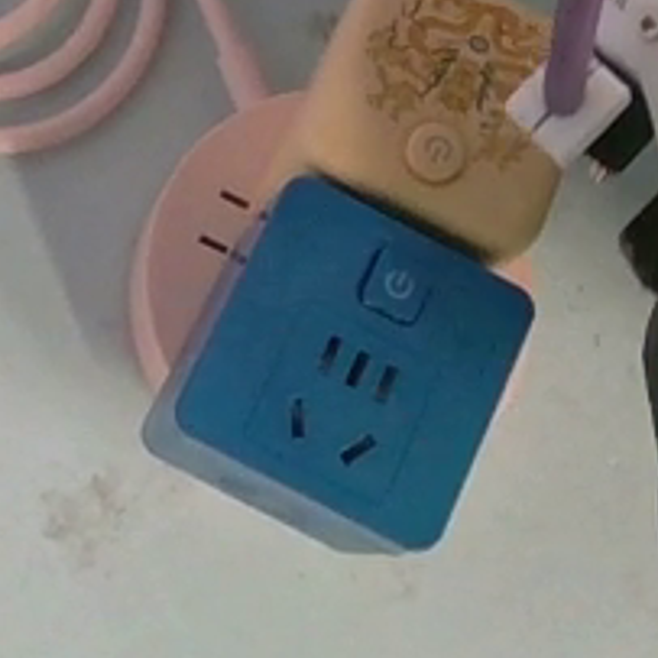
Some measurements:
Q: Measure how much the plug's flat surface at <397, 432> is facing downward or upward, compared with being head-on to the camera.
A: 4° up
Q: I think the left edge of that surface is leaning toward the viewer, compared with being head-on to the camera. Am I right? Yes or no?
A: yes
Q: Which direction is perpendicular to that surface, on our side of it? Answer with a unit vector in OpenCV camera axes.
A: (0.22, -0.14, -0.96)
